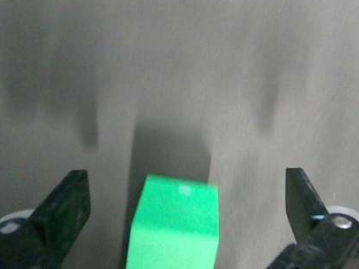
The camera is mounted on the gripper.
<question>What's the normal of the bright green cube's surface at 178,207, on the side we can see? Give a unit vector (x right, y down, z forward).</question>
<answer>(0.12, -0.91, -0.40)</answer>
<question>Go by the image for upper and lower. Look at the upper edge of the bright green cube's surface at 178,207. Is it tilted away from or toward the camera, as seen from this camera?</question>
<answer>Away</answer>
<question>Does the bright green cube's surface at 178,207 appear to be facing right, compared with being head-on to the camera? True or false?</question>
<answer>True</answer>
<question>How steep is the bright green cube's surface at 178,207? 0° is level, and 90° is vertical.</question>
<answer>85°</answer>
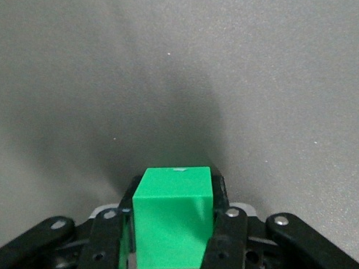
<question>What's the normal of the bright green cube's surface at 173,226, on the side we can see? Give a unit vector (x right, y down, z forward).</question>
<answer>(-0.04, 0.19, -0.98)</answer>
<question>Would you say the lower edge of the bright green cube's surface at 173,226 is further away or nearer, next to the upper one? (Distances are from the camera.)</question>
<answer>Further away</answer>
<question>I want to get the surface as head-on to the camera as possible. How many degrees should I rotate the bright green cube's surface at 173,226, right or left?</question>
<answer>Turn it 4° right</answer>
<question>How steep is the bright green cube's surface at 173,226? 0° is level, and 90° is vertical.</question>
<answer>5°</answer>
